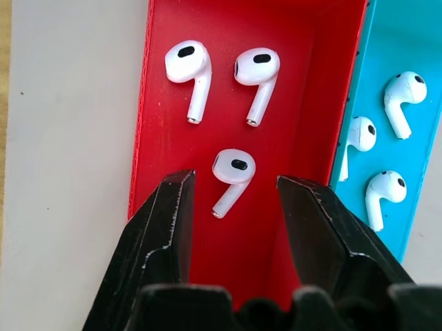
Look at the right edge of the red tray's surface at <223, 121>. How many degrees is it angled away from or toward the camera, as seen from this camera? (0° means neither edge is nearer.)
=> 10 deg away
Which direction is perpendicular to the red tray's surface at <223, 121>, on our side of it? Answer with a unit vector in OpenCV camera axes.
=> (0.16, 0.17, -0.97)
